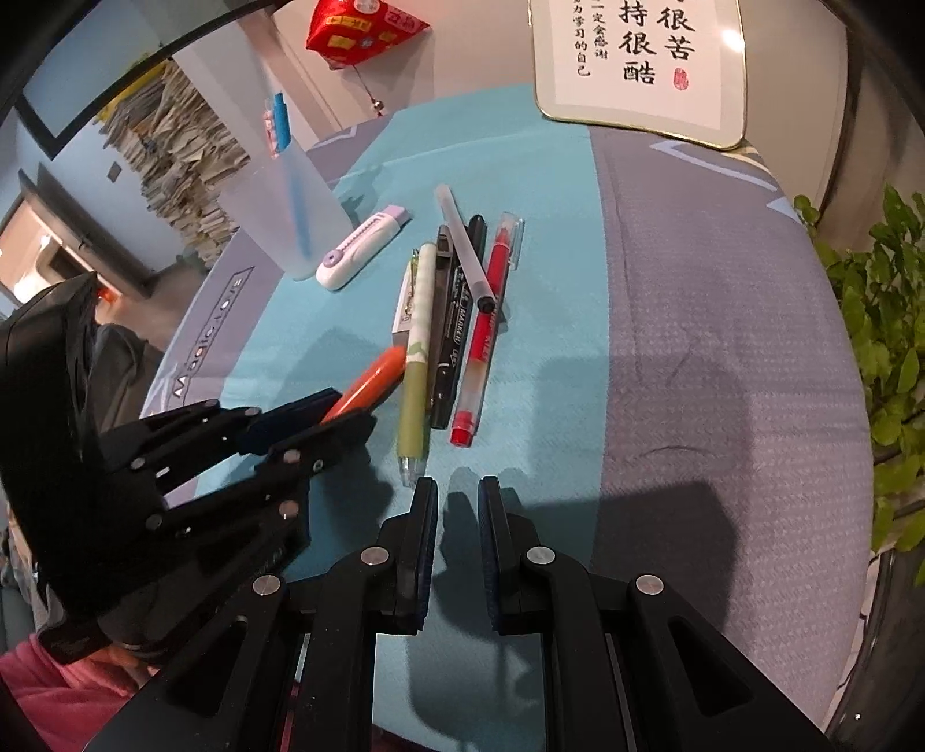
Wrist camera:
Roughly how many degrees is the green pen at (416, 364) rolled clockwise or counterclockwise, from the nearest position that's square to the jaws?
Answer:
1° clockwise.
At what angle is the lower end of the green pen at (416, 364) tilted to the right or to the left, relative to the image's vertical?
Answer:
5° to the left.
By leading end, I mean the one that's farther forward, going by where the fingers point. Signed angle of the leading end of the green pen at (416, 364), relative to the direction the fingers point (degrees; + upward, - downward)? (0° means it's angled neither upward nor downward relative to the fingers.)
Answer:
52
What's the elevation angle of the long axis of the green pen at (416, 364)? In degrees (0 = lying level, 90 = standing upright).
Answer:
2°.
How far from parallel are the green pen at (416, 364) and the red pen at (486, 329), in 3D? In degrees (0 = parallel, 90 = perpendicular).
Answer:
12°.
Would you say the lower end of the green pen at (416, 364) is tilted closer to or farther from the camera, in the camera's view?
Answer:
Closer to the camera.
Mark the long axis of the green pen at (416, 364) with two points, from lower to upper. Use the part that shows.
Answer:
(408, 487) and (428, 242)
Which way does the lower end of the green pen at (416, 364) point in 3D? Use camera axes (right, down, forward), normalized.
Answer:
x=-0.01, y=0.90, z=-0.44
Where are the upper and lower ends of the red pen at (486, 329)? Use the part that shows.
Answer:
(513, 214) and (458, 446)
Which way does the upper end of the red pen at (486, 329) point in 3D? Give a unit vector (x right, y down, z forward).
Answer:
x=0.23, y=-0.88, z=0.42
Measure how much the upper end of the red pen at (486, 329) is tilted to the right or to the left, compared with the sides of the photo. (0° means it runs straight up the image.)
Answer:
13° to the right.
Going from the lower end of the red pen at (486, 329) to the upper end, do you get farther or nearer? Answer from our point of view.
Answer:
Farther.
